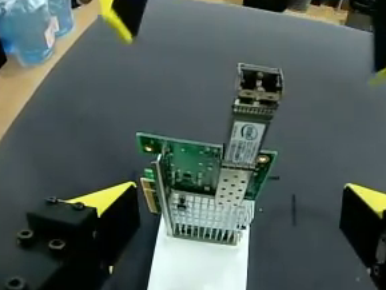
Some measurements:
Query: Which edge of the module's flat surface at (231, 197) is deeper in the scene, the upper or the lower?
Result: the lower edge
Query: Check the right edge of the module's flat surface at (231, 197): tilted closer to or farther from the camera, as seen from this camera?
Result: closer to the camera
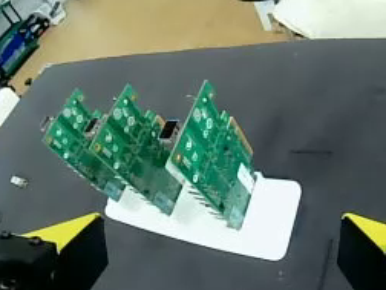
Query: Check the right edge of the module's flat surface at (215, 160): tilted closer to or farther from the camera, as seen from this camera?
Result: farther from the camera
